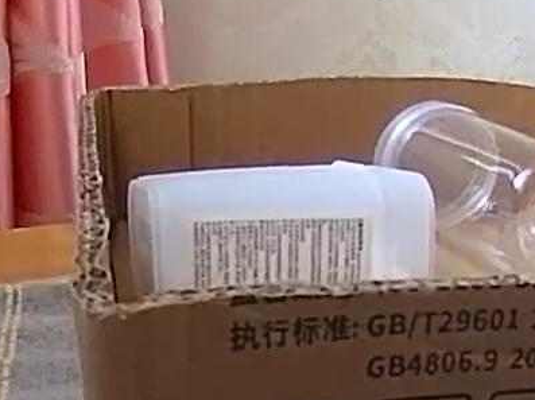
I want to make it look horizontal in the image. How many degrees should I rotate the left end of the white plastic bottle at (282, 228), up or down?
Turn it up by 4 degrees
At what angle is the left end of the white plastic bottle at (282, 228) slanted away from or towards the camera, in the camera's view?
Towards by 14 degrees
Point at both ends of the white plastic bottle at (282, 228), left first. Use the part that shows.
(130, 242) and (435, 220)
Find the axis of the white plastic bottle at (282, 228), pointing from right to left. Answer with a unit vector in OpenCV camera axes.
[-0.97, 0.07, -0.23]
